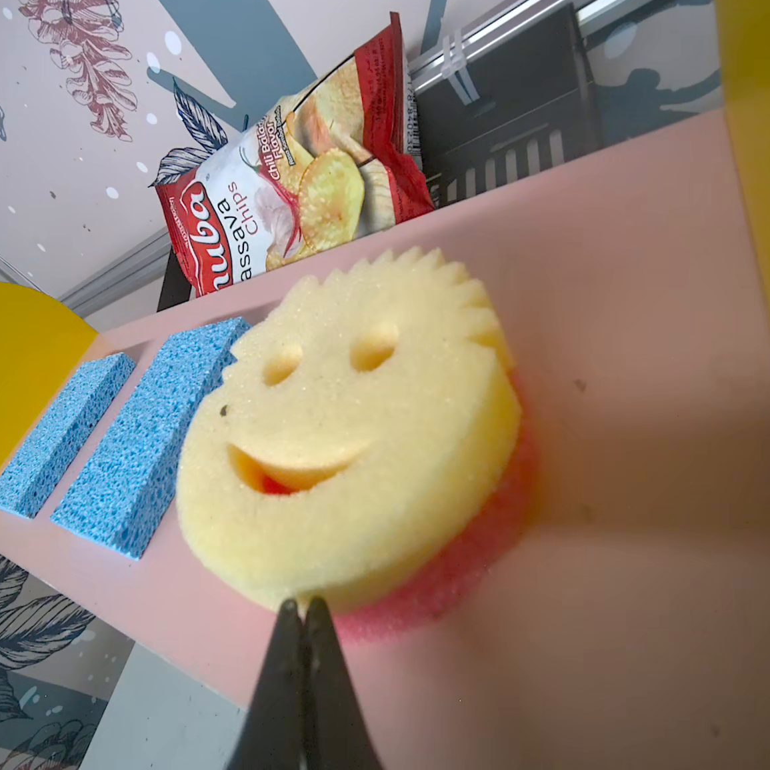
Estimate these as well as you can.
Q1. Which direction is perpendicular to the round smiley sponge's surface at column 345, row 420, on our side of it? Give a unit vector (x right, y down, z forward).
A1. (-0.41, -0.61, -0.68)

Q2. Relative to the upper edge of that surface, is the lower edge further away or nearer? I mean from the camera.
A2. nearer

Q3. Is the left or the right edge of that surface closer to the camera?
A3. right

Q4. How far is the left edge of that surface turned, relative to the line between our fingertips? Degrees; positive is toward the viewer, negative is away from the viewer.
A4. -32

